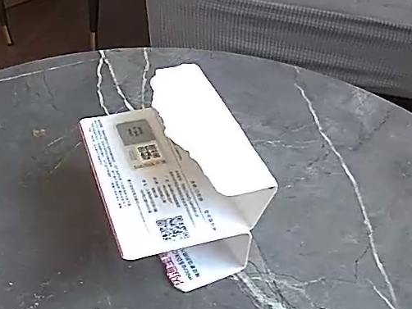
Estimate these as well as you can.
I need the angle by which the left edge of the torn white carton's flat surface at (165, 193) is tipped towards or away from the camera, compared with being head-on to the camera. 5° towards.
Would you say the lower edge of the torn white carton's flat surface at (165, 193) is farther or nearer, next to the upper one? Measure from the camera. Nearer.
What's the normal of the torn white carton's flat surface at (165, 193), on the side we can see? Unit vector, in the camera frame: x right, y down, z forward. (0.13, -0.68, -0.72)
